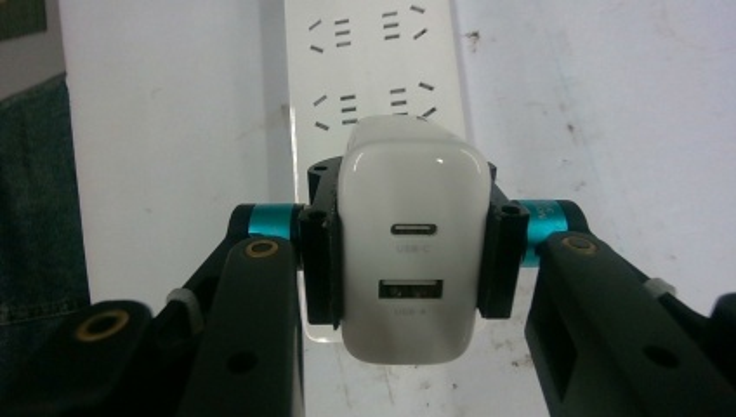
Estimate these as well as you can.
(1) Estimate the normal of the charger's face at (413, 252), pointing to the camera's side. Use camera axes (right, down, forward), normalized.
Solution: x=-0.03, y=0.29, z=-0.96
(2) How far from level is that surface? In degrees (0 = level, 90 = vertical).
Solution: 25°.
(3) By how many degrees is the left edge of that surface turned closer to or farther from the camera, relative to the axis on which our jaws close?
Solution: Farther by 2°.
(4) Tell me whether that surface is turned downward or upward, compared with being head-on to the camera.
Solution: Down.
